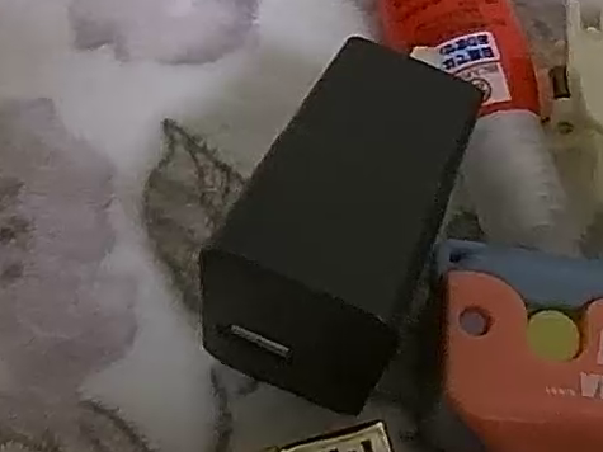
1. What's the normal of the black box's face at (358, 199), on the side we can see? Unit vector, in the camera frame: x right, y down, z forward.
(0.12, -0.53, -0.84)
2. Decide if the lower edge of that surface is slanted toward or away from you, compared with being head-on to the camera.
Toward.
